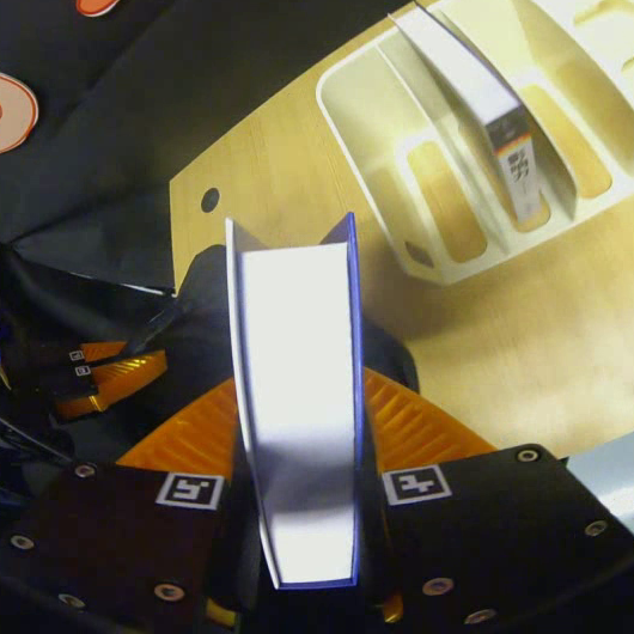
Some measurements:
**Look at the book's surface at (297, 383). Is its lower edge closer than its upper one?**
No

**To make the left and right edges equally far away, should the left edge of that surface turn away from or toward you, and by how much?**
Turn it 5° toward me

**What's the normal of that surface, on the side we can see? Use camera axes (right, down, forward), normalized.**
x=-0.03, y=0.10, z=-0.99

